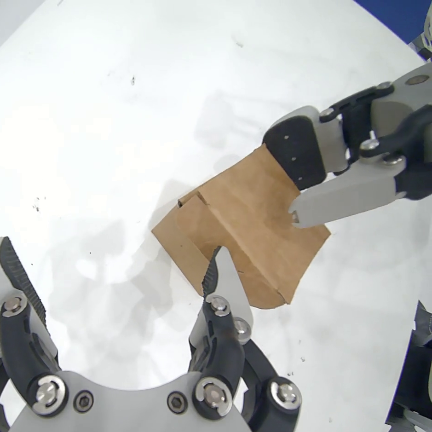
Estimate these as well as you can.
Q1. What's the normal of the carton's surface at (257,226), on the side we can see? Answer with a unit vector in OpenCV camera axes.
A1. [0.59, -0.38, -0.71]

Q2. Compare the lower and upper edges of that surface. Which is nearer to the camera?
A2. The lower edge

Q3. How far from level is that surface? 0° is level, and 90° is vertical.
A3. 13 degrees

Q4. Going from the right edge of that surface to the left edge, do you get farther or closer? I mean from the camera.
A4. Closer

